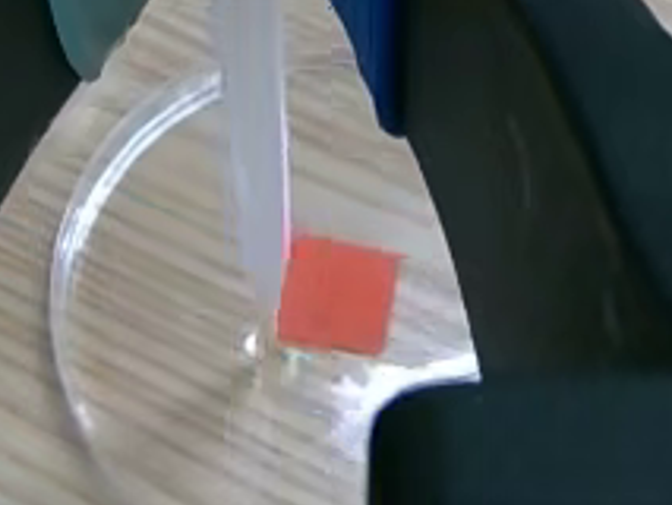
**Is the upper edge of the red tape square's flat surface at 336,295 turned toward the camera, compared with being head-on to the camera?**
no

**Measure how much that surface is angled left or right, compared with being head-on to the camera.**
6 degrees right

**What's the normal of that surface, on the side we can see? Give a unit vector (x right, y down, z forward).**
(0.10, -0.40, -0.91)

